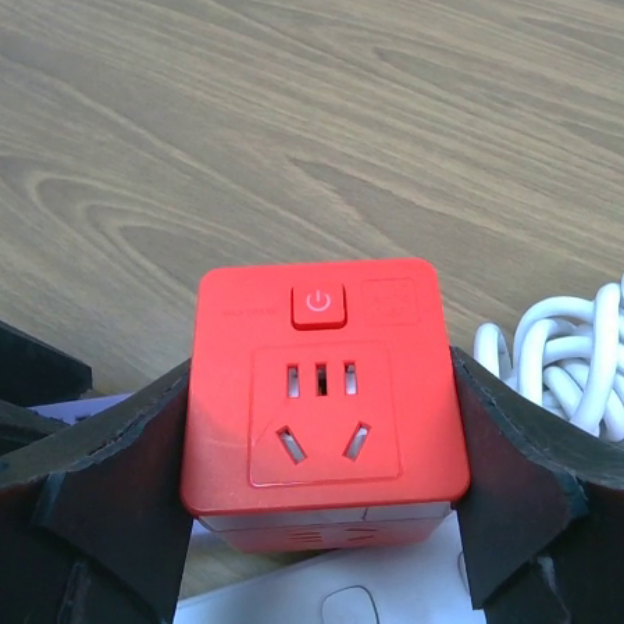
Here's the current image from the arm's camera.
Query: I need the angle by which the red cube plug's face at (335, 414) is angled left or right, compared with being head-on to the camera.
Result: 1 degree left
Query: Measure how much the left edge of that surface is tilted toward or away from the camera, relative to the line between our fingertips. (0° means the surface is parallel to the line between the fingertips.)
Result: 0 degrees
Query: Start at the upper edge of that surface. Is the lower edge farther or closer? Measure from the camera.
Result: Closer
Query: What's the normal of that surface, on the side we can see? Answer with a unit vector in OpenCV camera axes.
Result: x=-0.06, y=-0.38, z=-0.92
